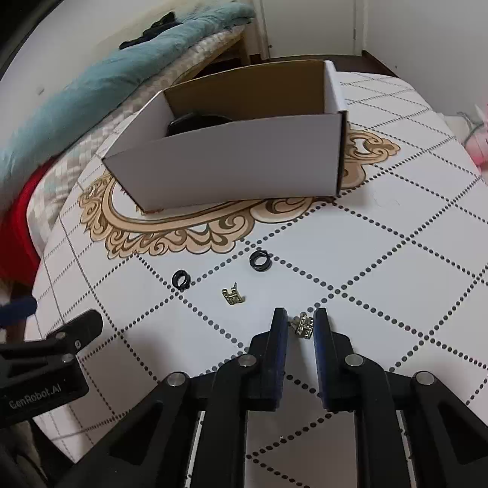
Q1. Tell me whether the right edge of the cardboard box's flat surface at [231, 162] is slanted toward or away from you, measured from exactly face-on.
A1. Toward me.

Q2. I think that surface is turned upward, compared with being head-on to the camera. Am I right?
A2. No.

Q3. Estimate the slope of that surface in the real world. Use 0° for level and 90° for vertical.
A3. 90 degrees.

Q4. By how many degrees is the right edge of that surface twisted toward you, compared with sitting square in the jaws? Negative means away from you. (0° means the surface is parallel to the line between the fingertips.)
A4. 0

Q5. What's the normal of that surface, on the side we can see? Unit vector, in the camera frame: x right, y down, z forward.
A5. (-0.12, 0.87, -0.47)

